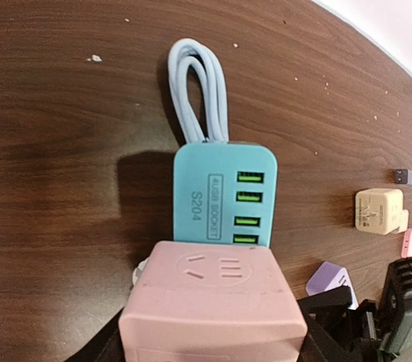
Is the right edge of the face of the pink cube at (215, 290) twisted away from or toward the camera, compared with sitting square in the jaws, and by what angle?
Away from the camera by 3 degrees
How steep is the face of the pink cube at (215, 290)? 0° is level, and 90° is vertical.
80 degrees
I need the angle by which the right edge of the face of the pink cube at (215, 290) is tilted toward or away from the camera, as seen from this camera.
Away from the camera by 7 degrees
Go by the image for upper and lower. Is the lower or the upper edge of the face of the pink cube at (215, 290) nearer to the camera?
The lower edge
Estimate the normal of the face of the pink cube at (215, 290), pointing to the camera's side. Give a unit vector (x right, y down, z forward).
x=0.06, y=-0.98, z=-0.18
